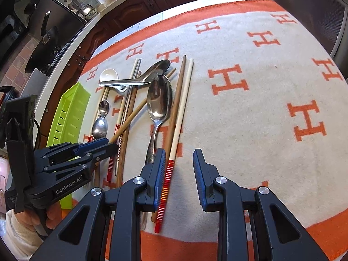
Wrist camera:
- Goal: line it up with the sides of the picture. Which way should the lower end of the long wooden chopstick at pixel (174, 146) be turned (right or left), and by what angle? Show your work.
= Ends: lower (156, 233); upper (191, 58)
Result: turn it right by 11 degrees
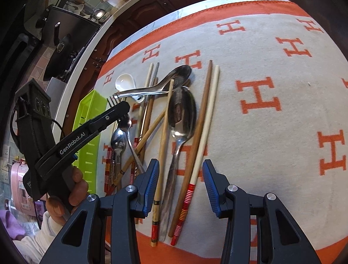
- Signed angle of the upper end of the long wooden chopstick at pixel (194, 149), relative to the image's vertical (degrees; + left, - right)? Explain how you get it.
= Ends: upper (212, 60); lower (170, 237)
Result: -13
